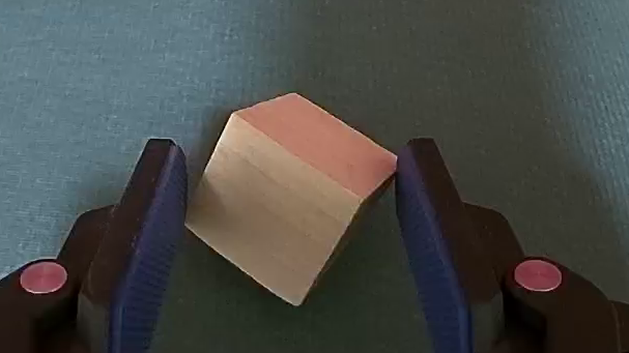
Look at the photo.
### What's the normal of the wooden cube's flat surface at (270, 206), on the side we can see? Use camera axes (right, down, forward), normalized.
(-0.38, 0.25, -0.89)

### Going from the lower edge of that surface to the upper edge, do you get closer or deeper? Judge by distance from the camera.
closer

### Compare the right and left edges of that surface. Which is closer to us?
right

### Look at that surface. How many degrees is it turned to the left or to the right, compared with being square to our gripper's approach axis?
25° left

